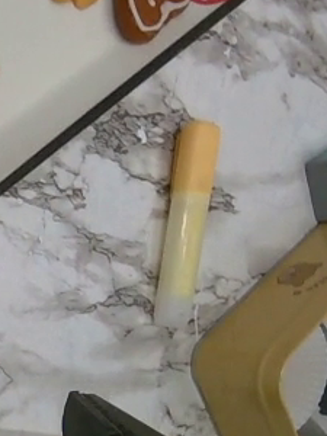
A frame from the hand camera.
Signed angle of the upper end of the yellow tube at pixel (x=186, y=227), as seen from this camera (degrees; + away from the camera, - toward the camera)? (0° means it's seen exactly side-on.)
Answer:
6
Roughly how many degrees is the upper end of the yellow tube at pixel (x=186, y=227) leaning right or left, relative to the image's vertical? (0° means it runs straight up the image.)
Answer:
8° right
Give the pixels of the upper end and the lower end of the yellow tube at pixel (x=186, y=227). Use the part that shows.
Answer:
(x=201, y=121) and (x=171, y=326)
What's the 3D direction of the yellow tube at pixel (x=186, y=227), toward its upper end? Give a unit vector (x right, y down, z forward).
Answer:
[0.10, -0.99, 0.11]
